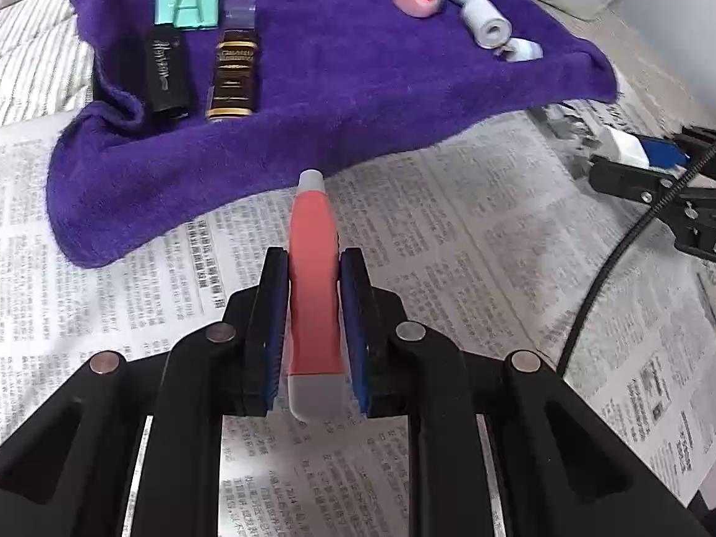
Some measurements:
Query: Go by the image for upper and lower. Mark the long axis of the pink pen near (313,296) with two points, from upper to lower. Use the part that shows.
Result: (311,169) and (315,422)
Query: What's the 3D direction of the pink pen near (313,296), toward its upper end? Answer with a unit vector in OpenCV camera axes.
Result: x=-0.06, y=-0.97, z=0.25
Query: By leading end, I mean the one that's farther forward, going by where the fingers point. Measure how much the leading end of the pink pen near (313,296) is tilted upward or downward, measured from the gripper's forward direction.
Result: 44 deg upward.
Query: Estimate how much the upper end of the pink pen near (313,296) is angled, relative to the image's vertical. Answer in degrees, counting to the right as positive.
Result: -1
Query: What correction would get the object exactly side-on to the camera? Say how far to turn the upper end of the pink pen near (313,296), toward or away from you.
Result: Turn it 12 deg toward me.
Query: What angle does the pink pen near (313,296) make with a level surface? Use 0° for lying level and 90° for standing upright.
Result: 7 deg.
